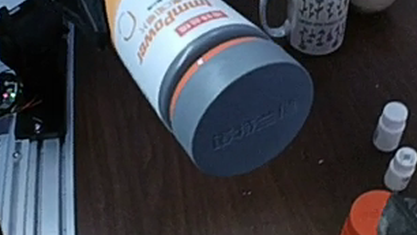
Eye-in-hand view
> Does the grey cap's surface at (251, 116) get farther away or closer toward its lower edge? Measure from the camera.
Farther away
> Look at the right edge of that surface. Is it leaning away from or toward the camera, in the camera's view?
Away
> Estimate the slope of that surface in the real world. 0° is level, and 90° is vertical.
84°
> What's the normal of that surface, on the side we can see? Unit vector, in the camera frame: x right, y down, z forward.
[0.47, 0.59, -0.66]
